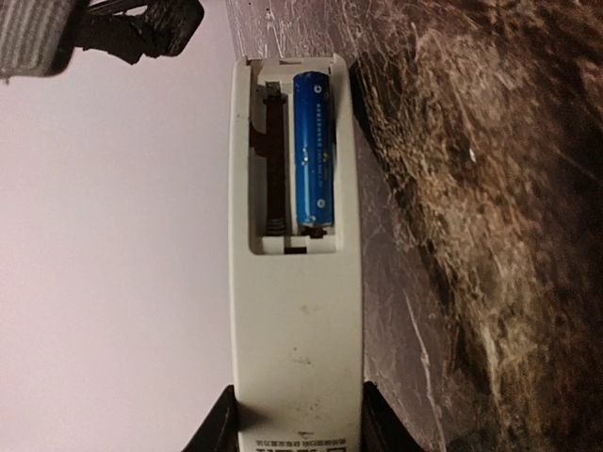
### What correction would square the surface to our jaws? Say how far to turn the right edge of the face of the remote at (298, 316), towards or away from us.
Turn it 2° towards us.

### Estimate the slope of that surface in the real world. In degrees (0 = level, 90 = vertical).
84°.

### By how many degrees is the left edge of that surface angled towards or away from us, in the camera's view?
2° towards.

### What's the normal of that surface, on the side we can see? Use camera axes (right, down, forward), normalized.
x=0.04, y=-0.12, z=-0.99

